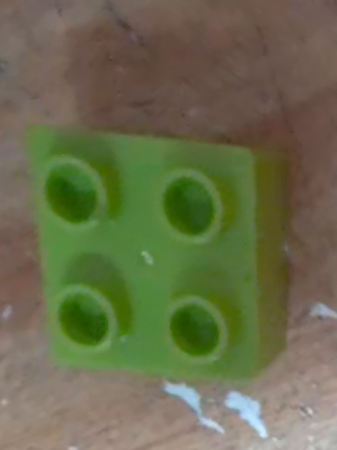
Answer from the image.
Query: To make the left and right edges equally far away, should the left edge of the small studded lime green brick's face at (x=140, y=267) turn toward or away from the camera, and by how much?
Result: Turn it toward the camera by 19°.
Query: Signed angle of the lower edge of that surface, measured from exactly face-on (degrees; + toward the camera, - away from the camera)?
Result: -5
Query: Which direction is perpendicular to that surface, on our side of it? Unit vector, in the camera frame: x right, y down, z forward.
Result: [-0.29, 0.03, -0.96]
